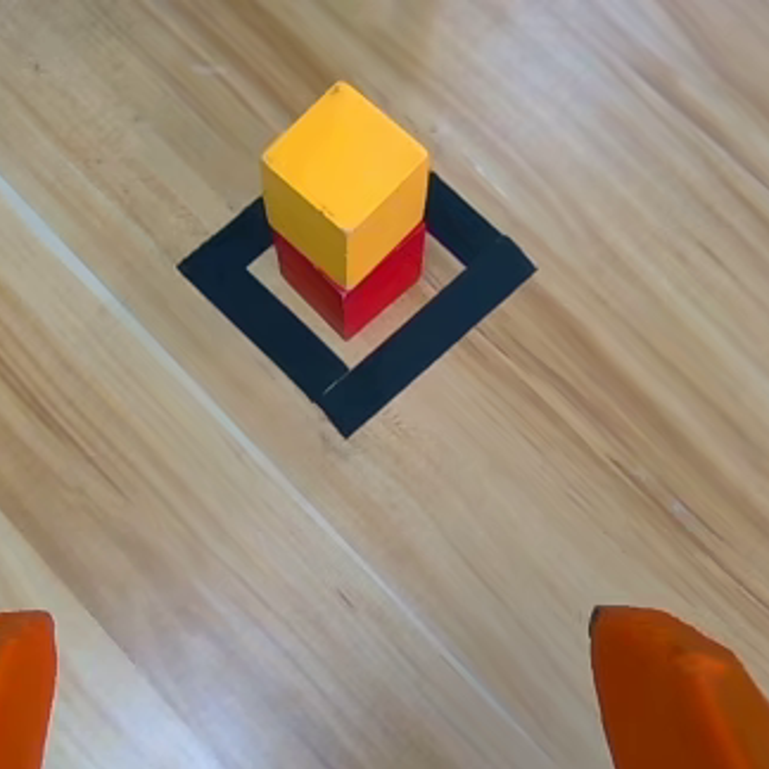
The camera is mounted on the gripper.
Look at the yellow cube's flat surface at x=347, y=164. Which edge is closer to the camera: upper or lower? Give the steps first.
Normal (right, down, forward): x=0.01, y=-0.35, z=-0.94
Result: the lower edge
